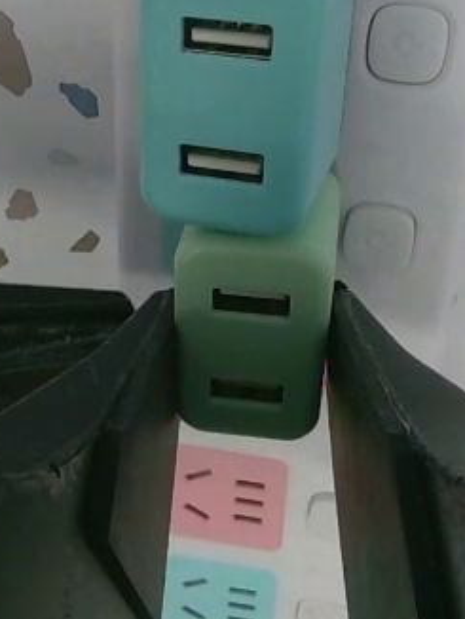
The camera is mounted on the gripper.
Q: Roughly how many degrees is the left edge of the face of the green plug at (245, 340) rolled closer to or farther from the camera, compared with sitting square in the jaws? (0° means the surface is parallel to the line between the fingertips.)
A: 5 degrees farther.
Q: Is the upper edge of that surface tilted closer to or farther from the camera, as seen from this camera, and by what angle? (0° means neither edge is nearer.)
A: 37 degrees closer.
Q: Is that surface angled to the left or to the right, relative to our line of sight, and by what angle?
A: 7 degrees left.
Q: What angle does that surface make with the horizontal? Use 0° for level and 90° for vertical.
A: 5 degrees.
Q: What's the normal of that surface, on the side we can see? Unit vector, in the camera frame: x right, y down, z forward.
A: [-0.12, 0.56, -0.82]
